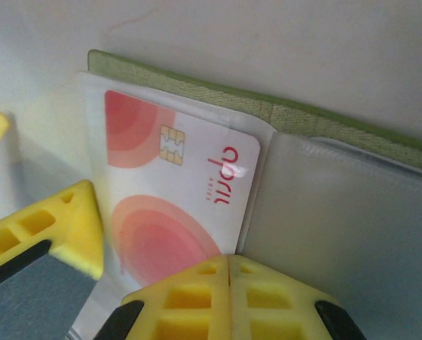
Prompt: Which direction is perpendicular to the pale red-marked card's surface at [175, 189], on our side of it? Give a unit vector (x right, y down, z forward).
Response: (-0.55, 0.33, -0.77)

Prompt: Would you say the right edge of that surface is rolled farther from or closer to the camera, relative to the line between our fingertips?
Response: closer

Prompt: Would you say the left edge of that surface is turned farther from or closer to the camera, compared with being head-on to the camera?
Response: farther

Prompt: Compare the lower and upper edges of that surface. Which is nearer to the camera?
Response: upper

